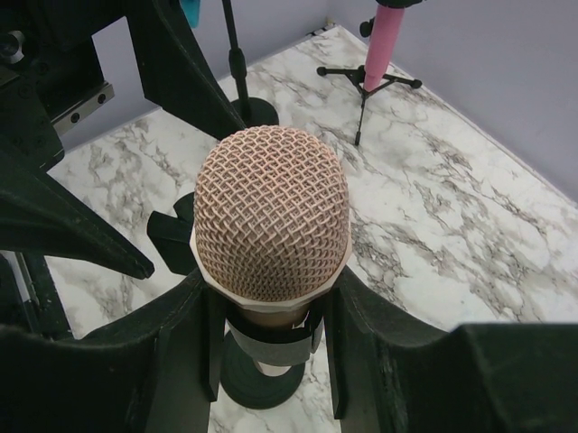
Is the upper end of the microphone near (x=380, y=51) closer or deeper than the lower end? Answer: closer
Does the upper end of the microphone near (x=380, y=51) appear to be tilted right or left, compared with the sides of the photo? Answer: right
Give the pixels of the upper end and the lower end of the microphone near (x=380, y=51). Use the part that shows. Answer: (x=392, y=6) and (x=369, y=91)
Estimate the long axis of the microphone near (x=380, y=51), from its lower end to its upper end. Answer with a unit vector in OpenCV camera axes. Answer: [0.01, -0.45, -0.89]
